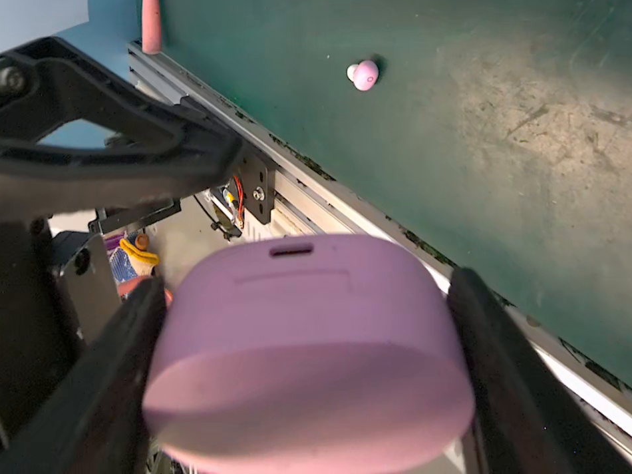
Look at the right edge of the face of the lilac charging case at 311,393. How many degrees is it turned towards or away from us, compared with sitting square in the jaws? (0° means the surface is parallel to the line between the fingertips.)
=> 1° towards
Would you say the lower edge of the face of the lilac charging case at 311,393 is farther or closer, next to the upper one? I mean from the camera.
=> farther
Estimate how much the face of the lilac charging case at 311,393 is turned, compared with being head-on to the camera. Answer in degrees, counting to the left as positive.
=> -2
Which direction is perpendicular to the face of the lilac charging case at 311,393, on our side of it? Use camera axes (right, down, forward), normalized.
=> [0.04, 0.71, -0.70]
